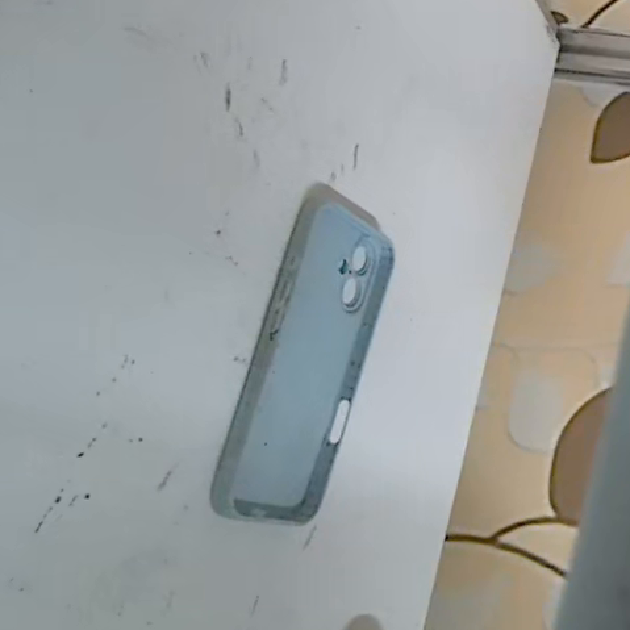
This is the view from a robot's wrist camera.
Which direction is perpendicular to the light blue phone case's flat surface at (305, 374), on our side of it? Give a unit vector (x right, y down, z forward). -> [0.83, 0.14, -0.53]
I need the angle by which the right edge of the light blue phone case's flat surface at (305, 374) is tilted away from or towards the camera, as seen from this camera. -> 57° away from the camera
